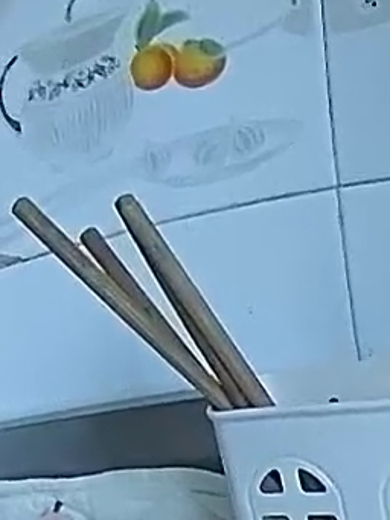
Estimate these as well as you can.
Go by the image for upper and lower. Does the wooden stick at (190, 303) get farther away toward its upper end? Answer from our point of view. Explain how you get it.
Ends: upper (120, 195); lower (262, 411)
Axis, lower to upper (right, down, forward): (-0.55, -0.82, -0.15)
Result: No
